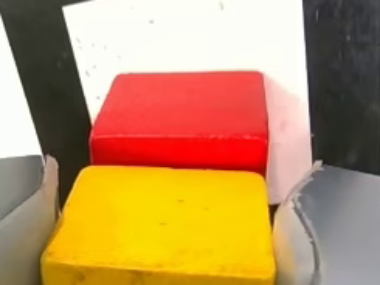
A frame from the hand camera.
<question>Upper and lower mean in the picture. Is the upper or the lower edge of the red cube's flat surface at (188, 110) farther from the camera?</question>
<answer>The upper edge</answer>
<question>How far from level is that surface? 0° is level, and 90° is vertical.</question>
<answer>90°</answer>
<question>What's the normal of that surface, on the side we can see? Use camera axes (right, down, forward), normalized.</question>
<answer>[-0.02, -0.90, -0.43]</answer>
